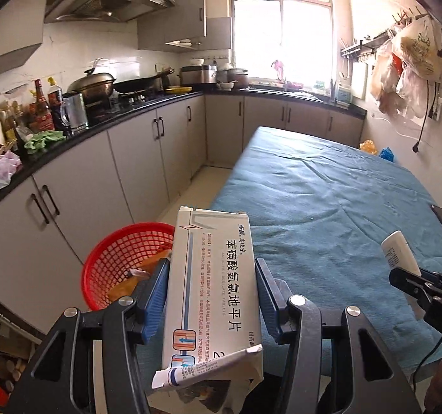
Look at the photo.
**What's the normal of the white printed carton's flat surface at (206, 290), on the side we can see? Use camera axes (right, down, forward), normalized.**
[0.11, -0.66, -0.74]

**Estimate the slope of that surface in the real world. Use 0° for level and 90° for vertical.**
12°

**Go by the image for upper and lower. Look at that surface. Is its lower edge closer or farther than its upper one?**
closer

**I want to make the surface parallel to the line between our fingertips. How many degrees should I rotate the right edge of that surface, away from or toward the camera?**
turn it toward the camera by 4°

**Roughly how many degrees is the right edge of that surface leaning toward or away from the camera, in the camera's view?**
away from the camera by 3°

